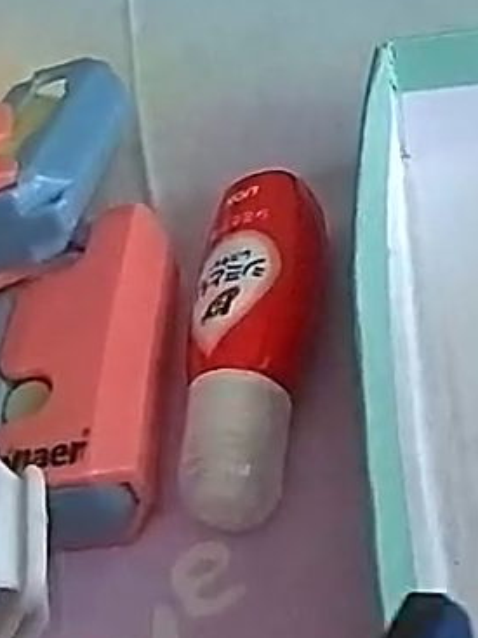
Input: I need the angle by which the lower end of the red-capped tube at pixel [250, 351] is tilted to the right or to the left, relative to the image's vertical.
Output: 8 deg to the left
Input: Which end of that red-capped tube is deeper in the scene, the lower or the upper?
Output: the upper end
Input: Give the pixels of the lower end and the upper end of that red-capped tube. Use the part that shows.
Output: [230, 535] and [280, 168]
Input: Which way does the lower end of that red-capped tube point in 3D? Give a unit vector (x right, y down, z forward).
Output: x=-0.13, y=0.81, z=-0.57
